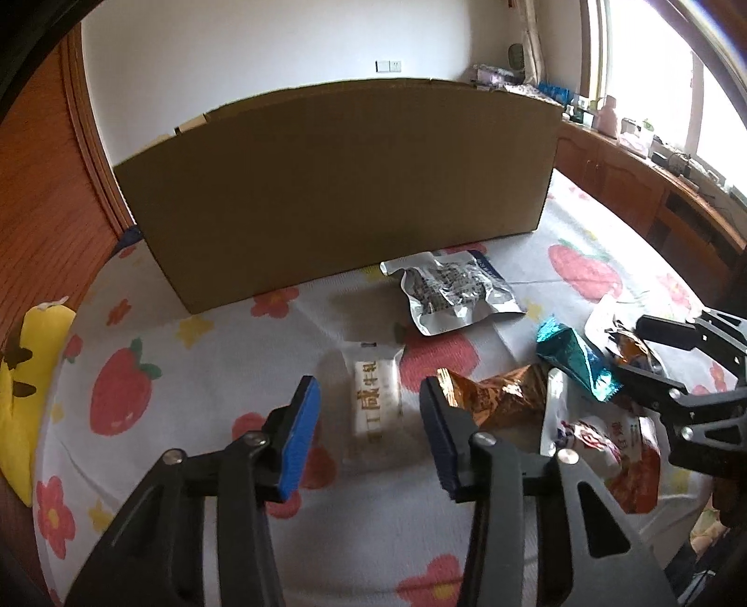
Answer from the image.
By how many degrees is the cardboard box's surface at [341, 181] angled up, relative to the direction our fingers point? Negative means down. -33
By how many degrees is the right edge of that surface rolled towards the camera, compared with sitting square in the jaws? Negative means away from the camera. -17
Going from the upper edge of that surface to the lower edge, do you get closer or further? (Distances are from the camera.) further
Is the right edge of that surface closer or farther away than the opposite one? farther away
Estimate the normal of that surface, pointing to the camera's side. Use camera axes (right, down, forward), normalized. x=0.30, y=0.70, z=-0.64
